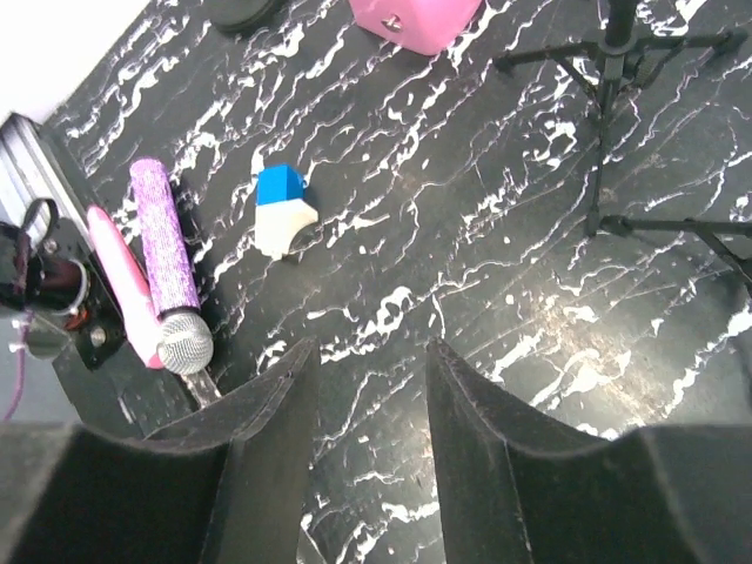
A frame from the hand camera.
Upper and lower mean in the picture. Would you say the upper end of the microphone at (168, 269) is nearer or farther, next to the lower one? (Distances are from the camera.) Farther.
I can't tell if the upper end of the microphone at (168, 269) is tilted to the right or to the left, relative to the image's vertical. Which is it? Left.
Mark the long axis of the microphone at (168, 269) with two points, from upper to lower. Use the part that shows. (144, 158) and (192, 373)
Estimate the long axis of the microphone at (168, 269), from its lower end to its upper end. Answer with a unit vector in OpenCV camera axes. [-0.36, -0.86, 0.37]
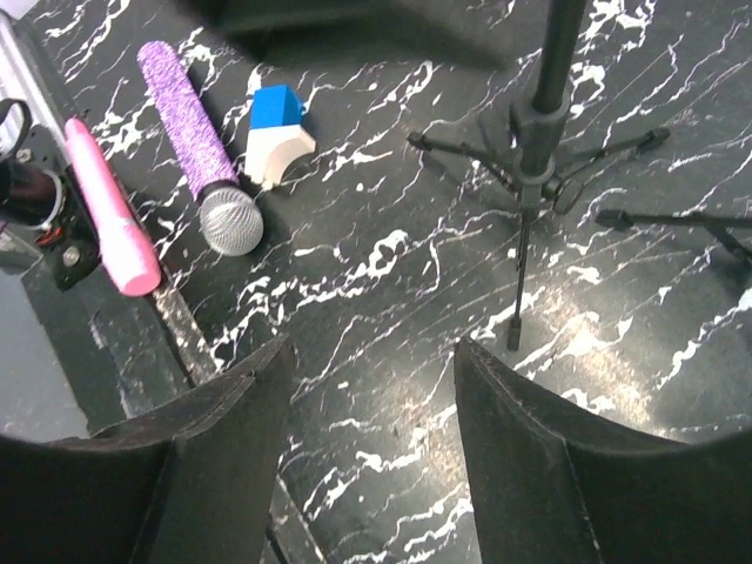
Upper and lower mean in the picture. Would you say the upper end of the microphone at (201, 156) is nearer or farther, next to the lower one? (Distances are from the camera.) Farther.
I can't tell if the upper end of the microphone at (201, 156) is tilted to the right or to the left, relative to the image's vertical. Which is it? Left.
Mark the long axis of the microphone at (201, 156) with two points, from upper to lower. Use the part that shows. (149, 42) and (245, 253)
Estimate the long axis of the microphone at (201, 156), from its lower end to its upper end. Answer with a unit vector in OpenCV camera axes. [-0.46, -0.82, 0.35]
